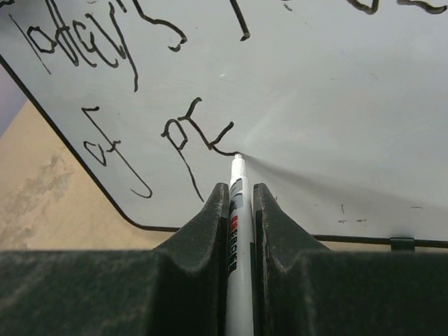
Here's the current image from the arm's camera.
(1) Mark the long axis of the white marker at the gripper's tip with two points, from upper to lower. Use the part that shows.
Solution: (240, 154) and (241, 335)
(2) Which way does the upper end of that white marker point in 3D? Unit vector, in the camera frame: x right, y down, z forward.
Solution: (0.04, -0.39, 0.92)
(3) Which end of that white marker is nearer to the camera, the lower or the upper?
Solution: Lower.
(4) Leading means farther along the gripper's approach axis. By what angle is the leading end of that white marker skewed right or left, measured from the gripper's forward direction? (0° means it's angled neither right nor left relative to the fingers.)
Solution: Left by 1 degree.
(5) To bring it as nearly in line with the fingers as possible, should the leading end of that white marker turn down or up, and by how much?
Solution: Turn it up by 26 degrees.
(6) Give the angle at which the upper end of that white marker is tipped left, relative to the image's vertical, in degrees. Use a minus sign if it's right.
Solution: 0
